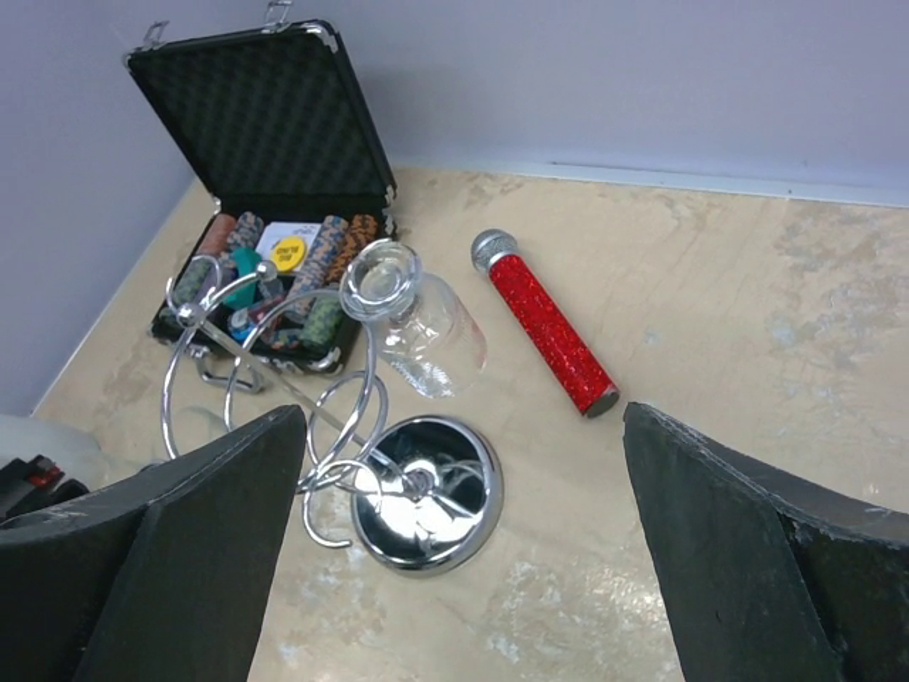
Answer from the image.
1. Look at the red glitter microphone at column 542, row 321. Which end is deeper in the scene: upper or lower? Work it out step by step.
Ends: upper column 481, row 232; lower column 604, row 412
Axis, lower to upper (right, down, forward): (-0.41, -0.73, 0.54)
Result: Upper.
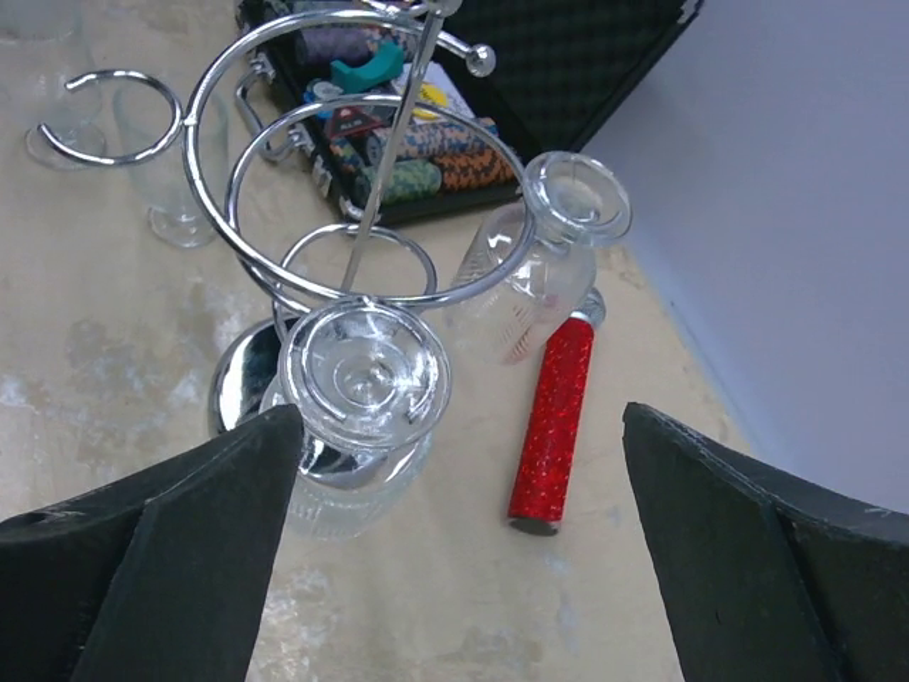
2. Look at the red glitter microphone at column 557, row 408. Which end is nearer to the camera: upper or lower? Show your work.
Ends: lower column 530, row 533; upper column 584, row 286
Axis, upper to lower (right, down, forward): (-0.29, 0.80, -0.53)
Result: Lower.
